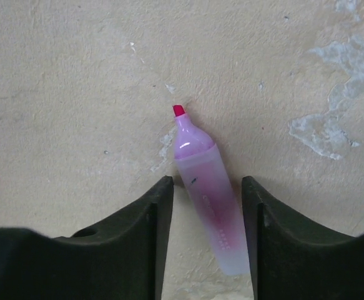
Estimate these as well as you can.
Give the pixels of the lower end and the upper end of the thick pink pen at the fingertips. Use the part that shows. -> column 242, row 274 and column 178, row 104
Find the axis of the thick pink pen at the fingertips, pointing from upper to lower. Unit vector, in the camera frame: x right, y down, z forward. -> x=0.35, y=0.90, z=0.25
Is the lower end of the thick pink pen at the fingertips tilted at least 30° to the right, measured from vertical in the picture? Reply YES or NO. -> NO
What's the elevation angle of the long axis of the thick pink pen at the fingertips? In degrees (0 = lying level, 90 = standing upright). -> 1°
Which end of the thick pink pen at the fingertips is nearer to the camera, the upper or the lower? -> upper
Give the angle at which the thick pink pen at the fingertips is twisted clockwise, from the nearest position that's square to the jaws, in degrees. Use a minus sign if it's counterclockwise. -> -22
